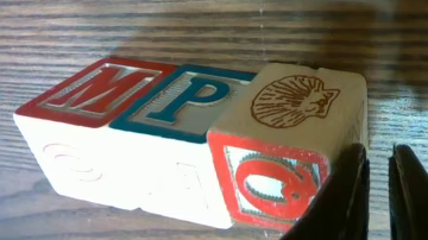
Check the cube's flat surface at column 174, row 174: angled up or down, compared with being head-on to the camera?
down
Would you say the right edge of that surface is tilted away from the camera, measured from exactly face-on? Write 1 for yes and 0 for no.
0
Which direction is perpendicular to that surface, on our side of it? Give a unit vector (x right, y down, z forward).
x=-0.51, y=0.60, z=-0.61
